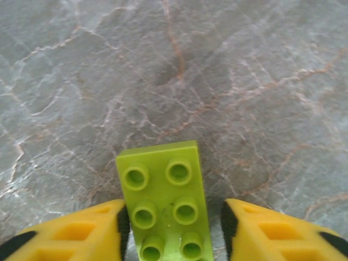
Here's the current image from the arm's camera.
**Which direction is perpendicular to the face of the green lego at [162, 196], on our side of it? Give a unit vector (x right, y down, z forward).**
[-0.08, 0.24, -0.97]

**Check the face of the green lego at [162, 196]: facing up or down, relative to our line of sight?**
down

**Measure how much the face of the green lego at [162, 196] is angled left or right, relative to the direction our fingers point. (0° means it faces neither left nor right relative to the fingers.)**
4° left

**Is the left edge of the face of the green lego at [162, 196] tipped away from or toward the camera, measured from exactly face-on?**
away from the camera

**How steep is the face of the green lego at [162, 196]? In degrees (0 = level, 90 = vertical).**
2°

